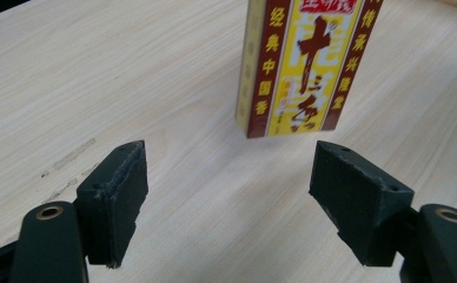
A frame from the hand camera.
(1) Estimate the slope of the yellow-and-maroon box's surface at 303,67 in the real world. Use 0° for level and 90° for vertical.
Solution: 63°
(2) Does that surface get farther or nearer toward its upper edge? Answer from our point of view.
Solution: nearer
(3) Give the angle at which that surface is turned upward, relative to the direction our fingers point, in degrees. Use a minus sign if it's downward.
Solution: -10
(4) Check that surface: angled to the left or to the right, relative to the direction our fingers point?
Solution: right
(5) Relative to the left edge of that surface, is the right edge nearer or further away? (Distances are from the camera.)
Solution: further away
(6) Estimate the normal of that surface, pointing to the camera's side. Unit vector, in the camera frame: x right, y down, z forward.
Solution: (0.26, 0.46, -0.85)
